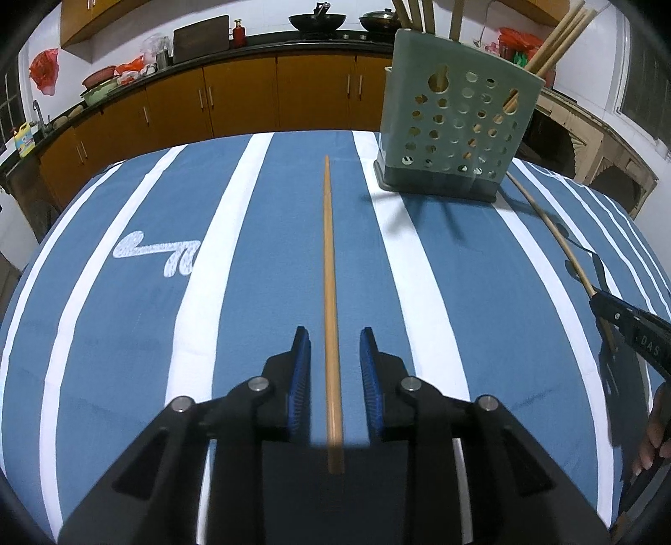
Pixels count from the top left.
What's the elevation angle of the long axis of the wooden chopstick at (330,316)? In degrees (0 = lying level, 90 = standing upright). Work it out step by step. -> Ends: lower (336,474); upper (326,156)
Axis, upper to lower (right, down, forward): [0.04, 0.78, -0.62]
Up: [0.04, -0.62, -0.78]
Result: 0 deg.
